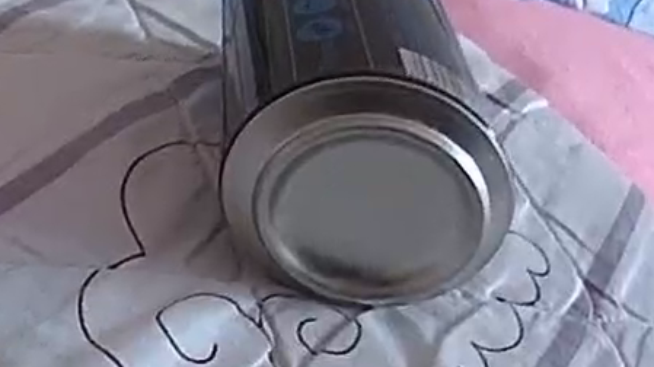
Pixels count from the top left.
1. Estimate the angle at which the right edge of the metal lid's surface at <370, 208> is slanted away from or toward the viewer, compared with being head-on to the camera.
6 degrees away from the viewer.
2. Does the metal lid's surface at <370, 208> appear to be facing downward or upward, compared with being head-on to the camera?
Downward.
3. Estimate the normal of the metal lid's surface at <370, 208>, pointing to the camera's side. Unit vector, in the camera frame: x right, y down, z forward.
(0.06, 0.54, -0.84)
